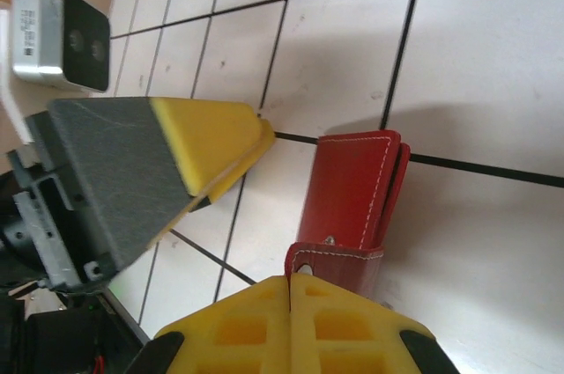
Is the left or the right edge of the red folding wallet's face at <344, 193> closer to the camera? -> the right edge
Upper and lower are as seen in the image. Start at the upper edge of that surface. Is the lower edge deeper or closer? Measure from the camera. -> closer
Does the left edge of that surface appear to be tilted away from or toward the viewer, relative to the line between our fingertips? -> away from the viewer
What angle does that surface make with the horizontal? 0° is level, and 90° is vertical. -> 25°
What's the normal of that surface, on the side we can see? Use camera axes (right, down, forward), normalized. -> x=-0.89, y=-0.26, z=-0.37
